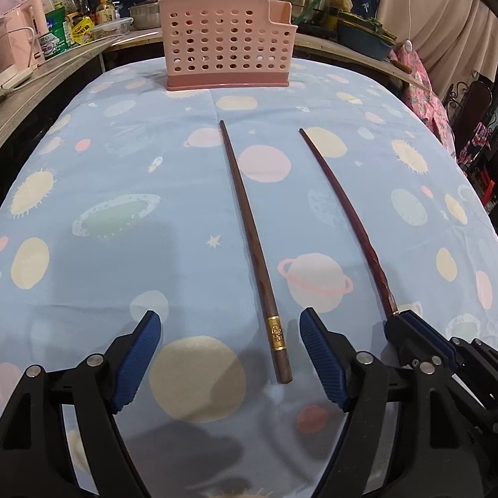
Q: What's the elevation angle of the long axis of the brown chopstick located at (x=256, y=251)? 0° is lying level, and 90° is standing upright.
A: 1°
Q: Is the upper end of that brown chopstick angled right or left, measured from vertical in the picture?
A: Left
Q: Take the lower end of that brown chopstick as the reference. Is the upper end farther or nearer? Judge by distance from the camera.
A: Farther
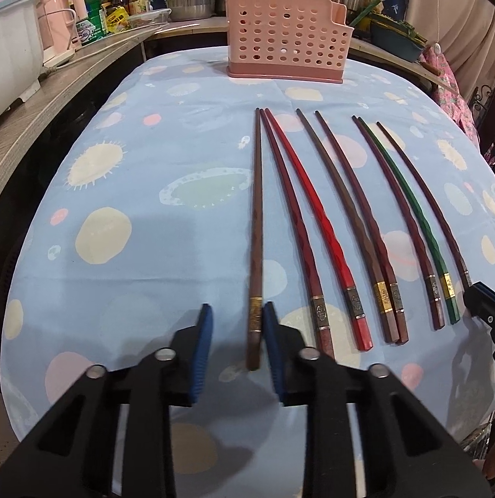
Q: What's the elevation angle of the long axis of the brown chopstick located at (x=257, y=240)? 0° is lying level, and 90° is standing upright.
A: 1°
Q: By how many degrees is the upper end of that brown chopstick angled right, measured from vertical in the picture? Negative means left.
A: 1
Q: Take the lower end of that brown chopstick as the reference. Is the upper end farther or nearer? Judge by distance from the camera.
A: Farther
